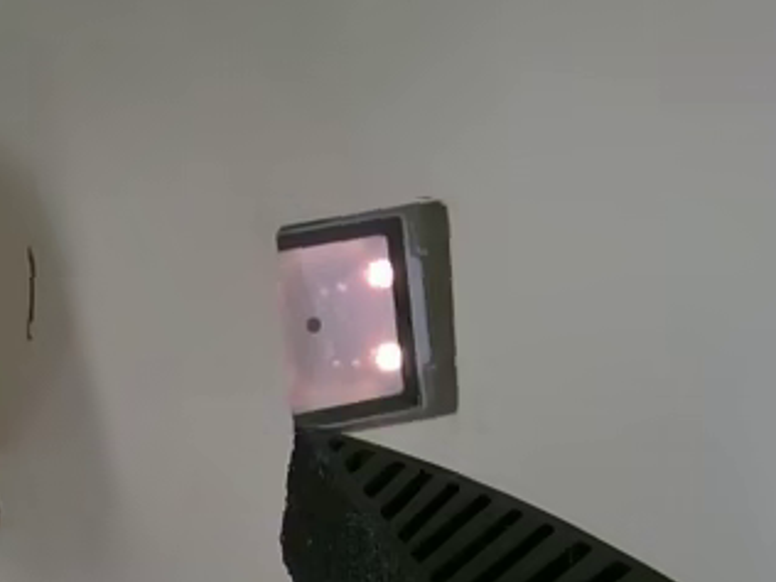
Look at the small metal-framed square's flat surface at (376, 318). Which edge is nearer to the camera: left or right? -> the left edge
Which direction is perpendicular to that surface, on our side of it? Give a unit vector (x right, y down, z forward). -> [0.48, 0.04, -0.88]
